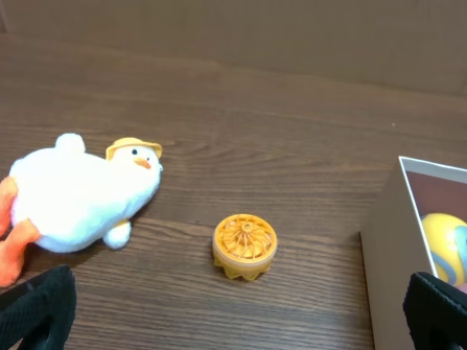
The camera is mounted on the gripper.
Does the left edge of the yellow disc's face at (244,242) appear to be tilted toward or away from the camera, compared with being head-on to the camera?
Toward.
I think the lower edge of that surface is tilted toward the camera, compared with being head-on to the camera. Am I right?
Yes.
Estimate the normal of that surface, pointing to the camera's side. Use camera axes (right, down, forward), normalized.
x=0.11, y=-0.77, z=-0.63
